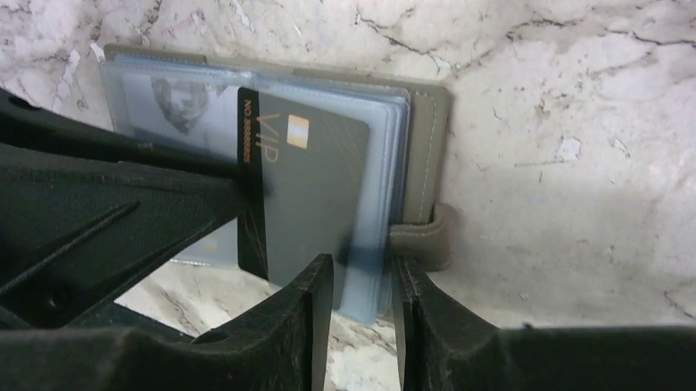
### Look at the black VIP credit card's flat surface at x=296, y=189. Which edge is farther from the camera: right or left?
The left edge.

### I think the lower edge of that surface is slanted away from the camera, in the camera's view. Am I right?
Yes.

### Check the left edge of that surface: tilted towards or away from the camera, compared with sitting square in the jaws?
Away from the camera.

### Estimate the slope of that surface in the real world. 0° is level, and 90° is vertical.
3°.

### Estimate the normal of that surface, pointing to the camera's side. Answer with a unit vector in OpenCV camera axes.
x=-0.45, y=0.32, z=-0.83

